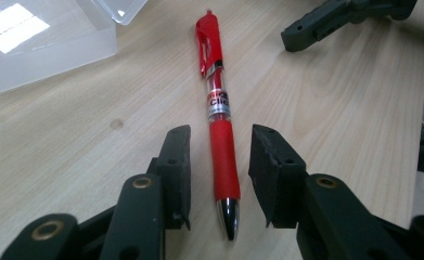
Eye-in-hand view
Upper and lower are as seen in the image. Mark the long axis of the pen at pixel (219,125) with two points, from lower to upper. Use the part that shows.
(233,240) and (206,10)
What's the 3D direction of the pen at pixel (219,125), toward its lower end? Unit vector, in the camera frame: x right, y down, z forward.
x=0.08, y=0.88, z=-0.47
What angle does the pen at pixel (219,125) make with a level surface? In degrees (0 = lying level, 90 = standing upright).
1°
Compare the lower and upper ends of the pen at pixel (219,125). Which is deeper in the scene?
the upper end
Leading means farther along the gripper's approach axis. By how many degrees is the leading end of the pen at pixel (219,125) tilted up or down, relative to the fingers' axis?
up by 43°
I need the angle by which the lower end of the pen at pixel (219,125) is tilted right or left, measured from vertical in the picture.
right by 7°
